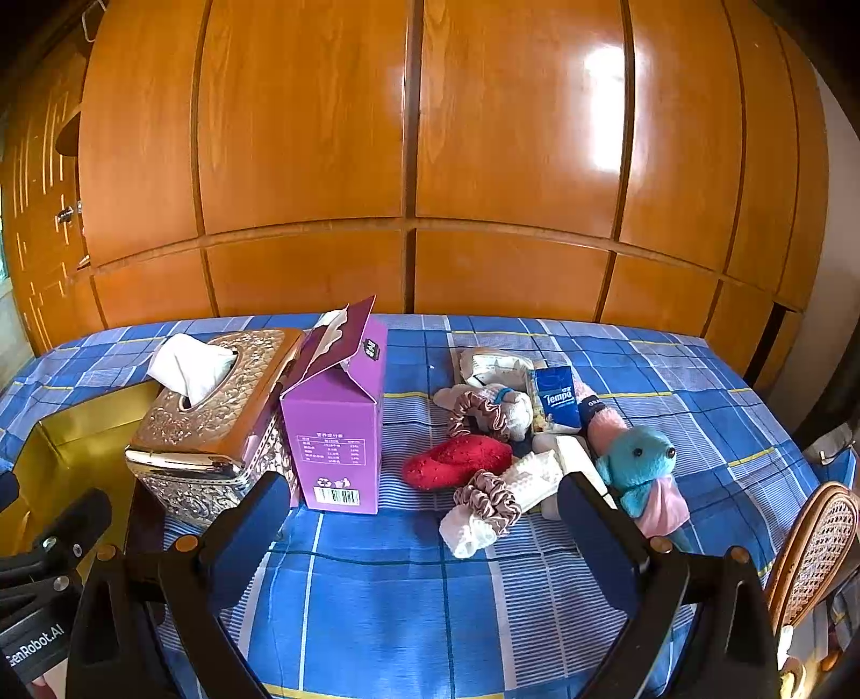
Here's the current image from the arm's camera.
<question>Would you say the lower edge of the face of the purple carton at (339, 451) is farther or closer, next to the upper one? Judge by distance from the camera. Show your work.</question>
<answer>Normal (right, down, forward): x=0.07, y=0.47, z=-0.88
Result: farther</answer>
